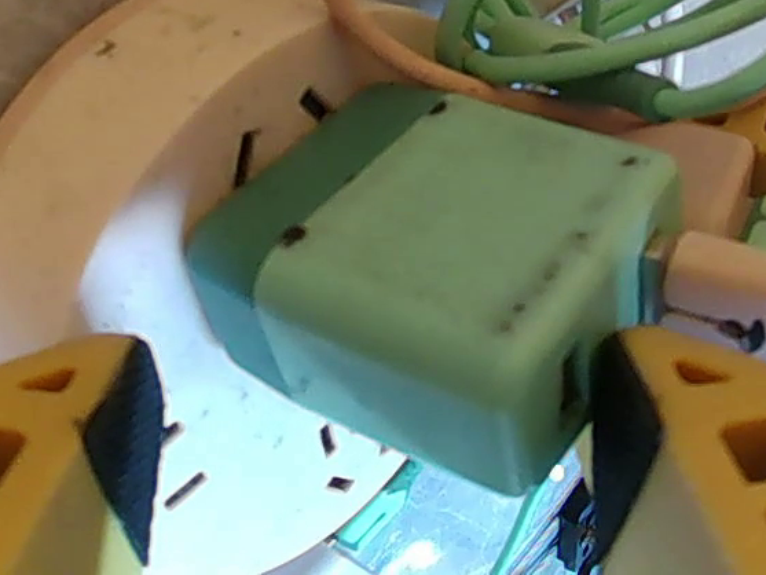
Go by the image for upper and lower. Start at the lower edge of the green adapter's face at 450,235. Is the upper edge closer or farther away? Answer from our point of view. Farther away
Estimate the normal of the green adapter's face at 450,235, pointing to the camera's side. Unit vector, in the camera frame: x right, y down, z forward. [-0.13, -0.66, -0.74]
